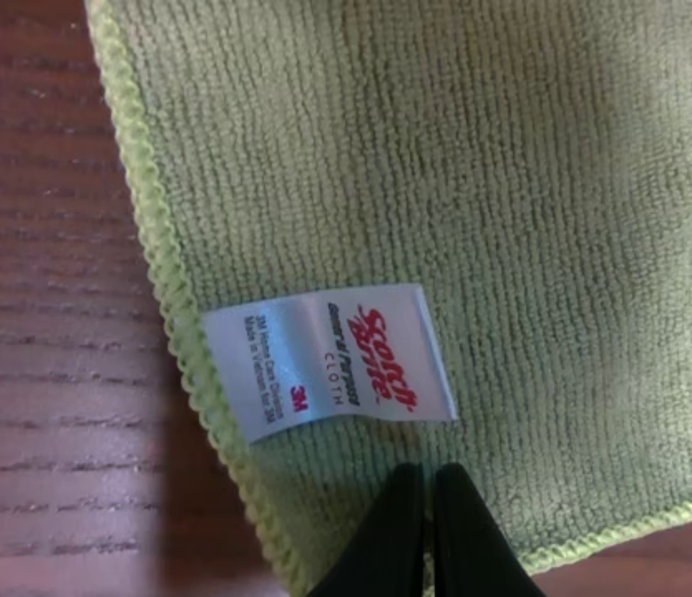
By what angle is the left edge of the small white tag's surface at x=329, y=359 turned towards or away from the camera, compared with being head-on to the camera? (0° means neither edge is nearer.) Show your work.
Normal (right, down, forward): (0.04, 0.10, -0.99)
Result: Towards by 1 degree
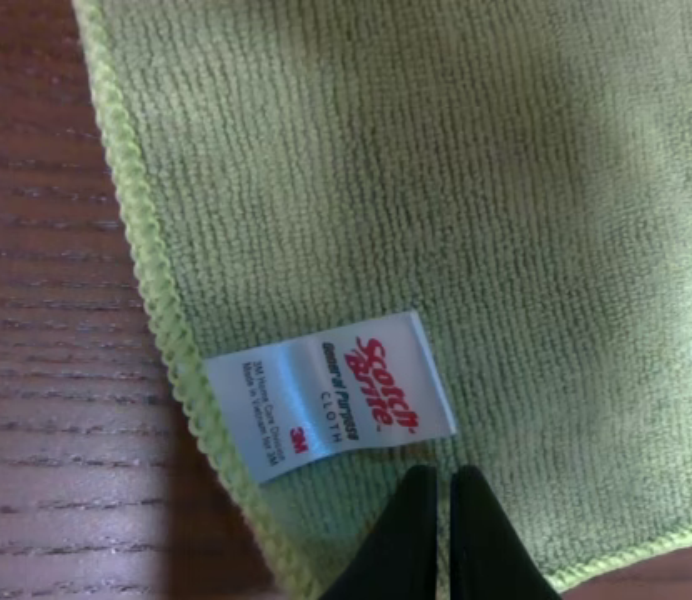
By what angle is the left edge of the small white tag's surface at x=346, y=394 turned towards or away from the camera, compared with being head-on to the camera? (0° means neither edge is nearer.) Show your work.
Normal (right, down, forward): (0.07, 0.01, -1.00)
Result: Towards by 4 degrees
